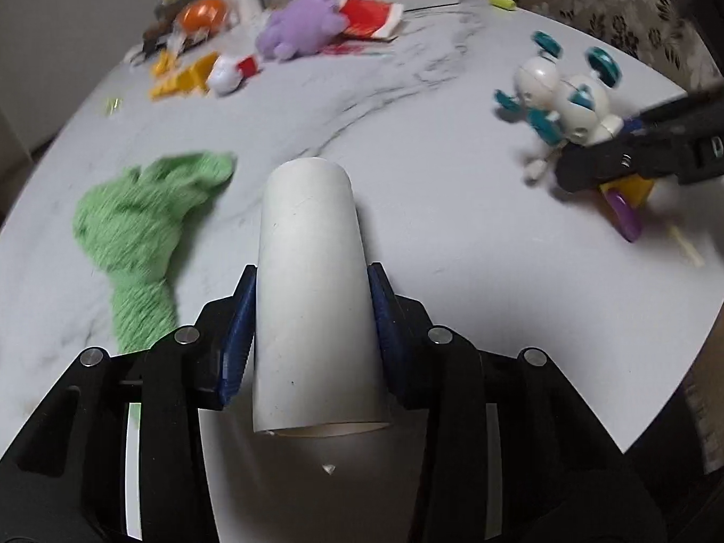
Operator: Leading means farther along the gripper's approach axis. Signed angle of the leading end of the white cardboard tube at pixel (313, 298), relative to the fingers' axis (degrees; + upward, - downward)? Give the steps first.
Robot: Ends: upper (307, 157); lower (320, 437)
Axis, lower to upper (right, down, forward): [-0.13, -0.83, 0.55]
Fingers: [-0.14, -0.47, 0.87]
Result: 28
